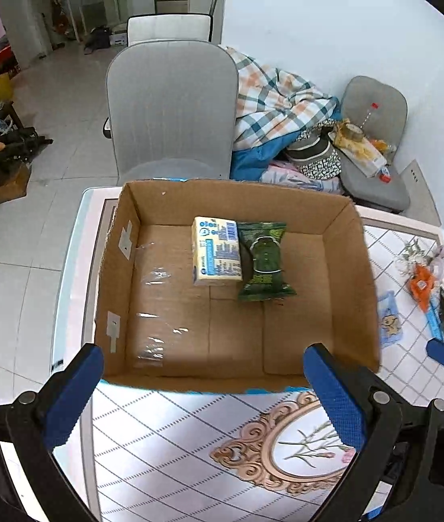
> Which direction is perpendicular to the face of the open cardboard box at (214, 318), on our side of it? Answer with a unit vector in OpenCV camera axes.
[0.11, -0.36, -0.93]
